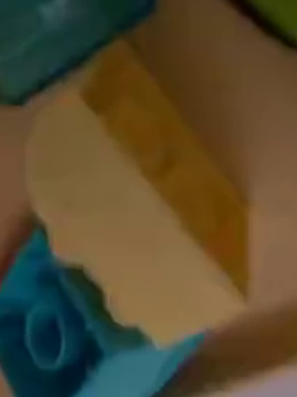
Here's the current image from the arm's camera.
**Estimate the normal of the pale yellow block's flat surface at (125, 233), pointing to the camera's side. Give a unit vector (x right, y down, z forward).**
x=-0.12, y=0.50, z=-0.86

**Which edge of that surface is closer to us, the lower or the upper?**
The upper edge

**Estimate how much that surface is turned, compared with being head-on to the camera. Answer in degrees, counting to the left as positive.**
10

